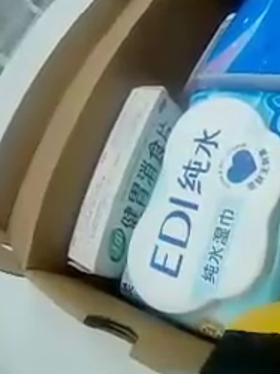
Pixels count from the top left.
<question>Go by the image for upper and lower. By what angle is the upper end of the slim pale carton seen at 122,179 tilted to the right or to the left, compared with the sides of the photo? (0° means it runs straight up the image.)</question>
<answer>21 deg to the right</answer>
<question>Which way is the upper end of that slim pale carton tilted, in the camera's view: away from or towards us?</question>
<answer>away from us</answer>
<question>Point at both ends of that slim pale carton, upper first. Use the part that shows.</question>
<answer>163,88 and 92,275</answer>
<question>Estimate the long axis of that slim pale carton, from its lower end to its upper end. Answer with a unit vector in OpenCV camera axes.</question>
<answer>(0.36, -0.92, 0.15)</answer>
